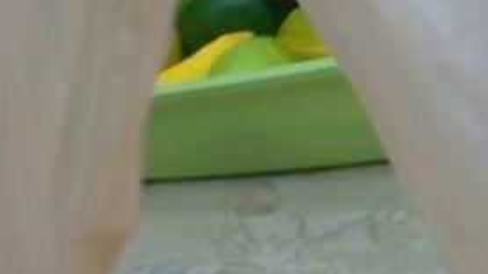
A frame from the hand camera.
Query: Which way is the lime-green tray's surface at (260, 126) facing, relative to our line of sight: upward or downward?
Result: Down
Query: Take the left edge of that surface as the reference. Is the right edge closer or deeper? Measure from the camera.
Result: Closer
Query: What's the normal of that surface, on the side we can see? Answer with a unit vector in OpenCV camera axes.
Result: (-0.17, 0.78, -0.61)
